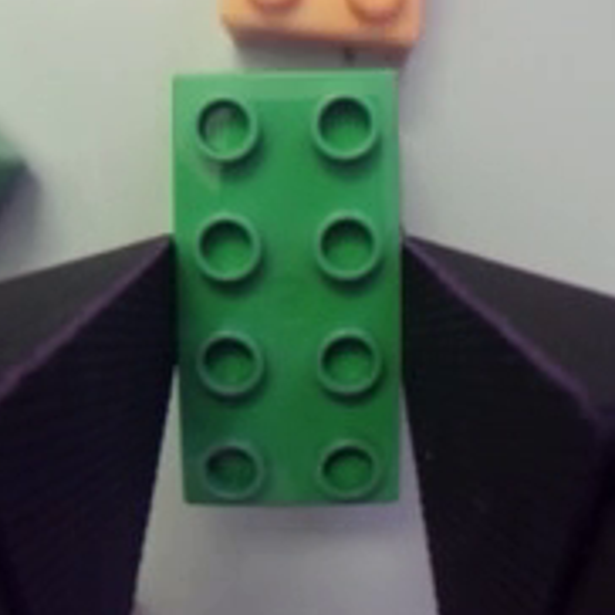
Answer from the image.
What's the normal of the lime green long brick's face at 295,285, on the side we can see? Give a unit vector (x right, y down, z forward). x=-0.02, y=0.16, z=-0.99
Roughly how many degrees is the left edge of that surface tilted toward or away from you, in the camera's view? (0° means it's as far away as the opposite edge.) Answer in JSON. {"direction": "away", "degrees": 2}
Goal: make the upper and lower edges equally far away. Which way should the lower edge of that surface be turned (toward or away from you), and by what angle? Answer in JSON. {"turn": "toward", "degrees": 7}
